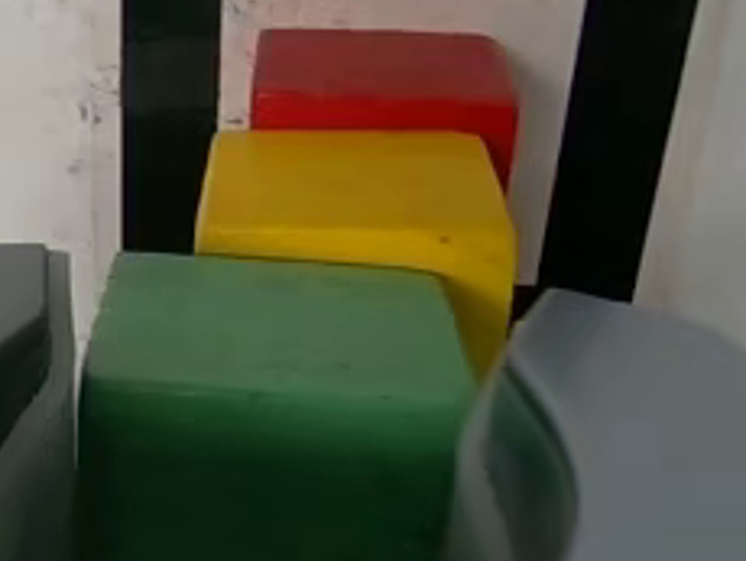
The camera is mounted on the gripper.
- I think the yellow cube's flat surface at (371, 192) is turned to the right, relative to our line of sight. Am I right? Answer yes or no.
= Yes
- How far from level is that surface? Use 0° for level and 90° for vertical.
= 89°
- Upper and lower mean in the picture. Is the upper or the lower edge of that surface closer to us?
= Lower
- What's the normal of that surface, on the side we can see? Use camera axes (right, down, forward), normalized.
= (0.09, -0.92, -0.39)
